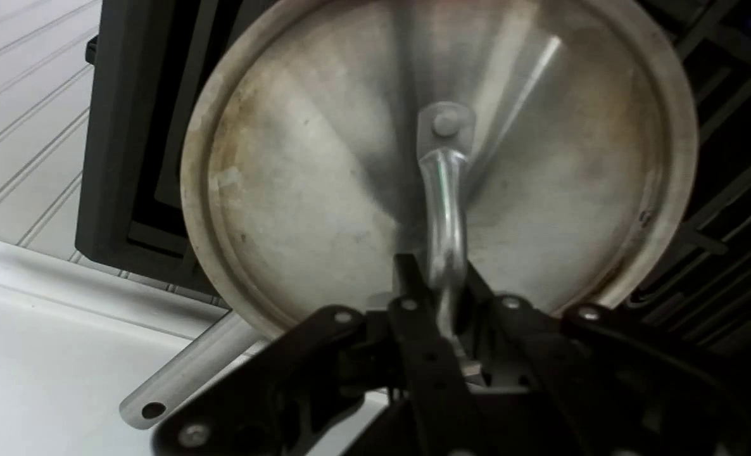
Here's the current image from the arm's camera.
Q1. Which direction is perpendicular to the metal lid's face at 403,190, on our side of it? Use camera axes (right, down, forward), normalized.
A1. [-0.05, 0.41, -0.91]

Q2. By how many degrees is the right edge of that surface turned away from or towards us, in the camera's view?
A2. 0 degrees

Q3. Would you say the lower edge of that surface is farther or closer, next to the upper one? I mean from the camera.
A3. farther

